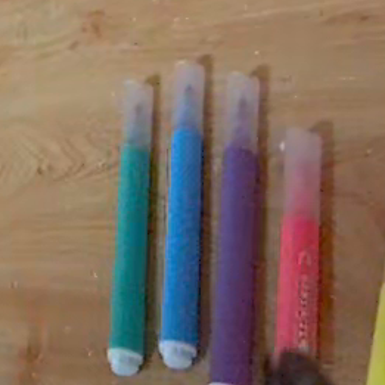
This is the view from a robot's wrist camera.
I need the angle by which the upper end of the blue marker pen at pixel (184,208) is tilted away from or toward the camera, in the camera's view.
31° away
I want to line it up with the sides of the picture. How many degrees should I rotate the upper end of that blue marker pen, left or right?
turn it 2° left
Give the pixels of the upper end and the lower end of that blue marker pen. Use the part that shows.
(189,61) and (179,368)
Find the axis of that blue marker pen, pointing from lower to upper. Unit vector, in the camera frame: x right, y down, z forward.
(0.04, -0.86, 0.52)
